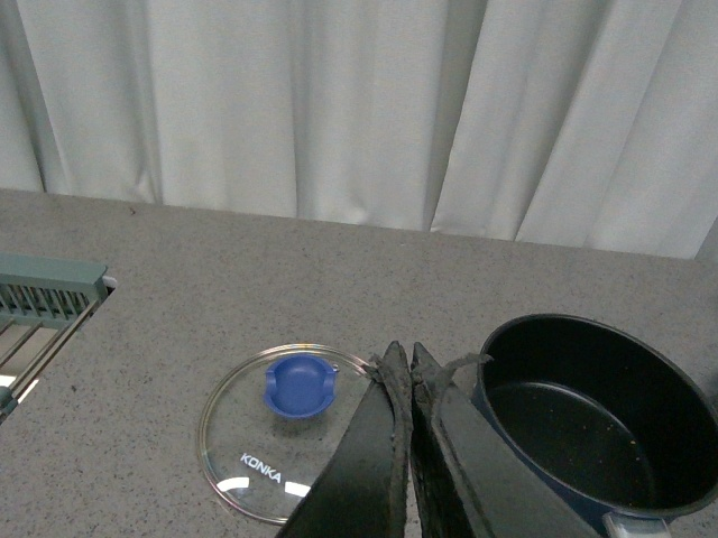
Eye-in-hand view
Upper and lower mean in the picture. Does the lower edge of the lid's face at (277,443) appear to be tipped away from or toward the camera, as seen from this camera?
toward
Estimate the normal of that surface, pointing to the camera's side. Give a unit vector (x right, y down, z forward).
x=0.07, y=-0.81, z=-0.58
